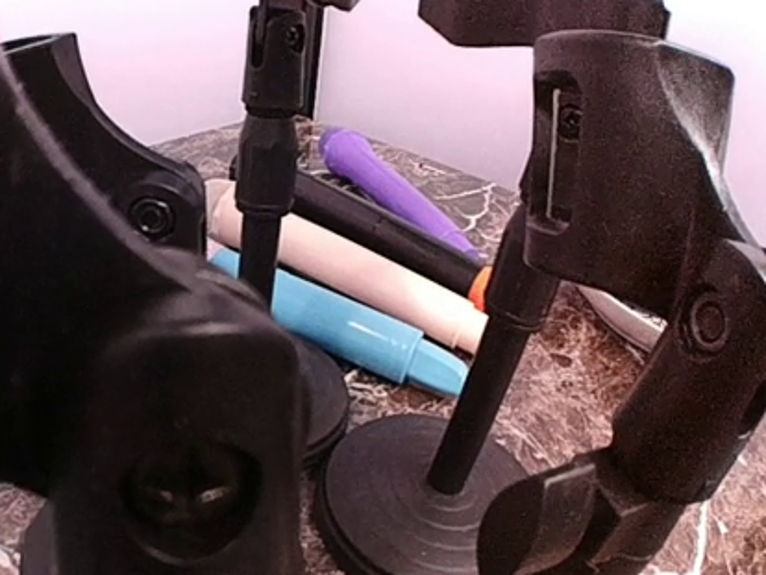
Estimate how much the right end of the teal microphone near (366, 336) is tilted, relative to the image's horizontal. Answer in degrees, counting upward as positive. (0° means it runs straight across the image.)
-26
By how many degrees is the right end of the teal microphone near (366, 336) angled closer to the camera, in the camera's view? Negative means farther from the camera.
7
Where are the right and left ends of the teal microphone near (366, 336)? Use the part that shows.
(463, 385) and (268, 290)
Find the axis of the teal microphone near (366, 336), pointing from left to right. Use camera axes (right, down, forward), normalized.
x=0.91, y=0.41, z=-0.13
